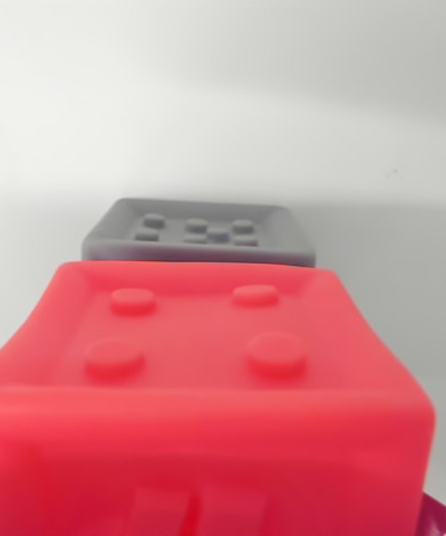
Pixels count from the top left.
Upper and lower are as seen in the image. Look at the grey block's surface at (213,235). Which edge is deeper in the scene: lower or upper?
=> The upper edge
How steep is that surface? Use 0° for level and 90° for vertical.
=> 89 degrees
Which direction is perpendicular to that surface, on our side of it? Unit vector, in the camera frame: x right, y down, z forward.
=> (0.05, -0.96, -0.27)
